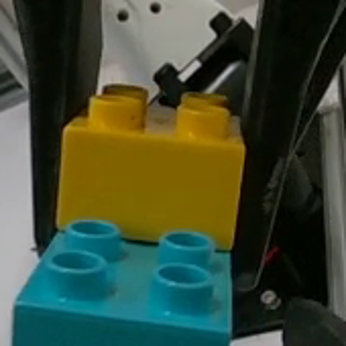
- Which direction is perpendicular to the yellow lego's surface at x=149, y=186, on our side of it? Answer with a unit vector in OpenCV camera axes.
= x=-0.06, y=0.21, z=-0.98
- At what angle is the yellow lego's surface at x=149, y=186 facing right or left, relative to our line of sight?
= 5° left.
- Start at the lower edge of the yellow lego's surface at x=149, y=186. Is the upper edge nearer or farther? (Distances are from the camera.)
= Nearer.
